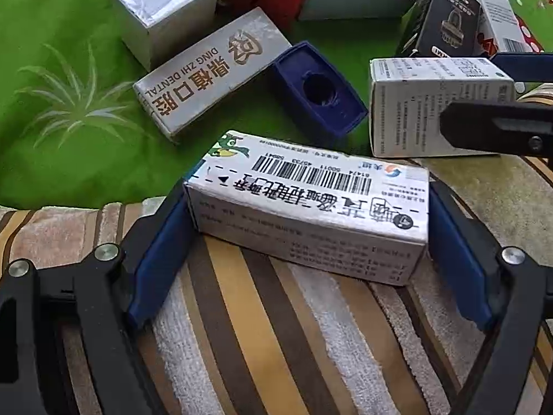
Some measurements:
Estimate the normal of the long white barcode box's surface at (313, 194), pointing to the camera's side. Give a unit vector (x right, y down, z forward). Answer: (-0.01, -0.65, -0.76)
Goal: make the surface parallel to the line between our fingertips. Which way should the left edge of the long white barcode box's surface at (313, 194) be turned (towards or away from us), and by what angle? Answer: Turn it away from us by 2°
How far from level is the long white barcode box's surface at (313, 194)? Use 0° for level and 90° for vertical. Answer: 36°
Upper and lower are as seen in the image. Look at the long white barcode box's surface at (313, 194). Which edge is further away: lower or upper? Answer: The upper edge
